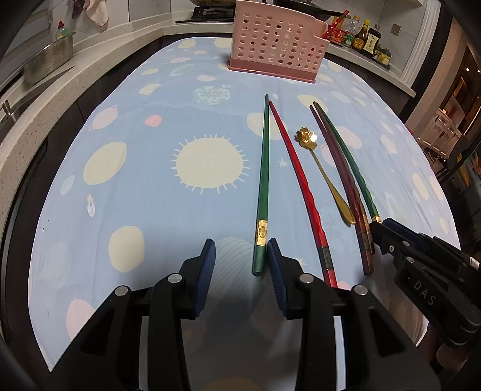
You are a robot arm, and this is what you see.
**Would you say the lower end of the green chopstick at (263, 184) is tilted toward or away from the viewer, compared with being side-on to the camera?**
toward the viewer

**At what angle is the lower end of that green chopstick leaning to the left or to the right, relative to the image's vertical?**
3° to the left

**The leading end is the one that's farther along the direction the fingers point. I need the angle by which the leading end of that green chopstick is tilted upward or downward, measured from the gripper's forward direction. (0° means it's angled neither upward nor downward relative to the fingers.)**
42° upward

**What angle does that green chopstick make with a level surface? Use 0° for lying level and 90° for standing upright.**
1°

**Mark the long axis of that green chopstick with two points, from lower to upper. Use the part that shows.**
(257, 275) and (266, 93)

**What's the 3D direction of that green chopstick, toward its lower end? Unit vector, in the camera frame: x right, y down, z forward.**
[-0.12, 0.84, -0.53]

